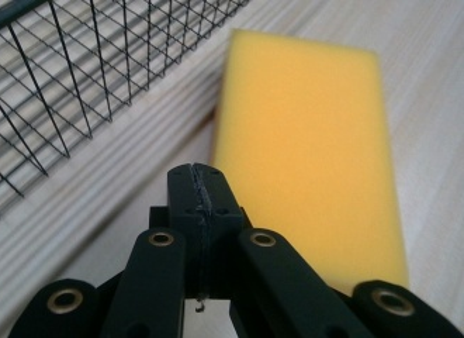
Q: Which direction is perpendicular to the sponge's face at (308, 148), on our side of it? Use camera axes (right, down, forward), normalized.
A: [0.22, -0.37, -0.90]
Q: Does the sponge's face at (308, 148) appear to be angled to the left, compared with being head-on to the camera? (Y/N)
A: N
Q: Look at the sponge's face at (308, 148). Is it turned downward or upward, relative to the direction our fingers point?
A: up
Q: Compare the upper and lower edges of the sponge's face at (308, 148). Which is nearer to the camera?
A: lower
